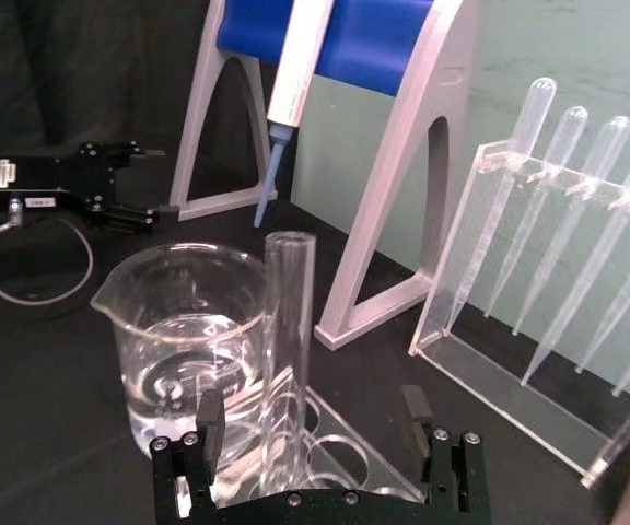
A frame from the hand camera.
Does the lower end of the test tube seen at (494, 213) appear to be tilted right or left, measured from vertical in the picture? Left.
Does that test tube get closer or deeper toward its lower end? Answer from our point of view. Deeper.
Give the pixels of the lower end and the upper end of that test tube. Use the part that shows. (447, 331) and (548, 78)
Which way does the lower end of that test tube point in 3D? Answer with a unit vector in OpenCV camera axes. x=-0.14, y=0.84, z=0.53
